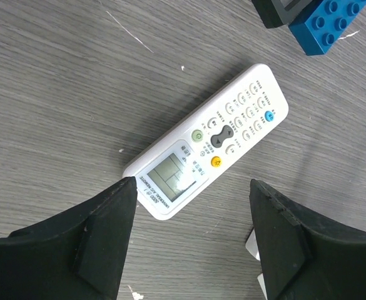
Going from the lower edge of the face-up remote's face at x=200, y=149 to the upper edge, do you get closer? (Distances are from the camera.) yep
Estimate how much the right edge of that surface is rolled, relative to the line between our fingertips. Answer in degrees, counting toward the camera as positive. -21
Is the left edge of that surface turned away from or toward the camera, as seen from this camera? toward
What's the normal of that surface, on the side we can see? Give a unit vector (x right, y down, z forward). x=0.31, y=0.23, z=-0.92
